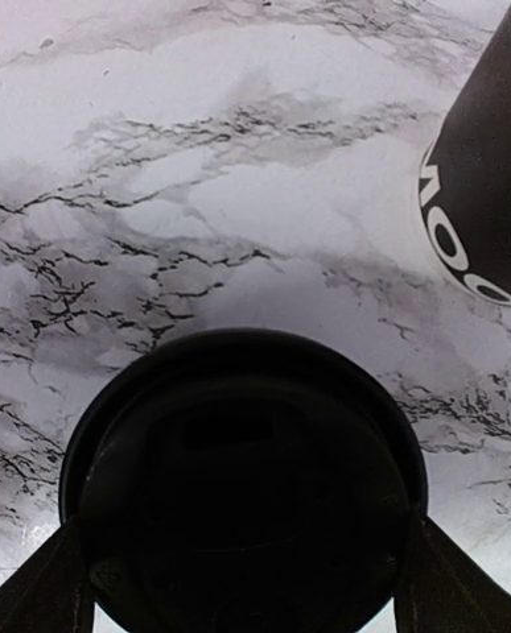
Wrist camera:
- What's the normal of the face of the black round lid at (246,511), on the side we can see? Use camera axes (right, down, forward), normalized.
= x=0.02, y=-0.07, z=-1.00
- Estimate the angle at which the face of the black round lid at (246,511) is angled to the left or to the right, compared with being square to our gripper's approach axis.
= 1° left.
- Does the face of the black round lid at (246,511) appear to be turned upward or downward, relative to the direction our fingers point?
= Up.
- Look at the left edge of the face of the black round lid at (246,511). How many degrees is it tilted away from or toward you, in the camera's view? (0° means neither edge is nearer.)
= 0°.
